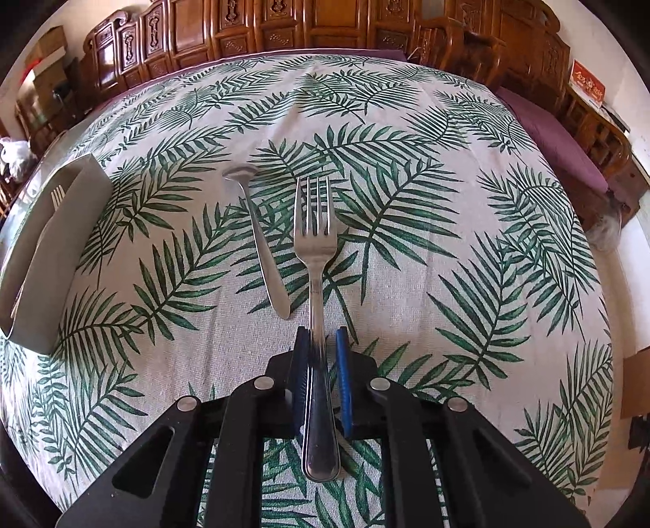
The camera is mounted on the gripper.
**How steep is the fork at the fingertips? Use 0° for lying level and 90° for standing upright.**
2 deg

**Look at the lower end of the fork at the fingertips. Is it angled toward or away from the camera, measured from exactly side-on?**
Toward

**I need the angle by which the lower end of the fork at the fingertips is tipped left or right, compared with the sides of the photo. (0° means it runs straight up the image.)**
Right by 1 deg

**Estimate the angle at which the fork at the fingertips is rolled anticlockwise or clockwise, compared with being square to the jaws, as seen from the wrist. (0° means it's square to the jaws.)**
Anticlockwise by 2 deg

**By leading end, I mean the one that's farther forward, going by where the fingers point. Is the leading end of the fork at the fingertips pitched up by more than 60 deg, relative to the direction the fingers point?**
No

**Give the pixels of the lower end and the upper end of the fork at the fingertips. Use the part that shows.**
(321,481) and (315,176)

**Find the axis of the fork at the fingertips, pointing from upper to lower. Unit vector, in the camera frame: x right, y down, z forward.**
x=0.03, y=0.86, z=-0.51

